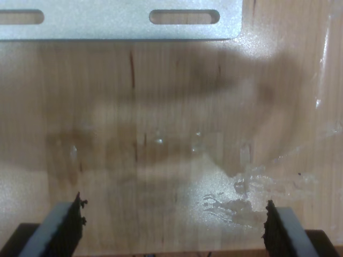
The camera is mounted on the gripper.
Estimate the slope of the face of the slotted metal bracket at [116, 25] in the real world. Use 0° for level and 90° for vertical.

2°

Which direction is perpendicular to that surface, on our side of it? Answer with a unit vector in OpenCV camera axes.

[0.07, 0.25, -0.97]

